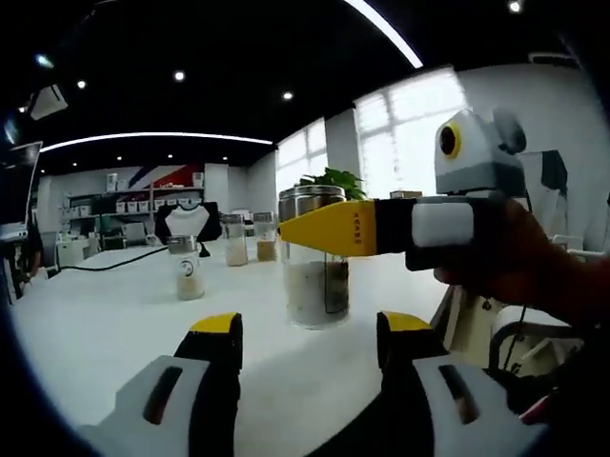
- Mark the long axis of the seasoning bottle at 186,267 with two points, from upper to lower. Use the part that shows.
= 181,236 and 192,299
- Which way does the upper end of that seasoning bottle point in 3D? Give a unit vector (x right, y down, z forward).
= x=-0.12, y=-0.99, z=0.00
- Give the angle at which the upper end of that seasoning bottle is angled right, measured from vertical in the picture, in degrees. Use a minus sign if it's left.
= -10
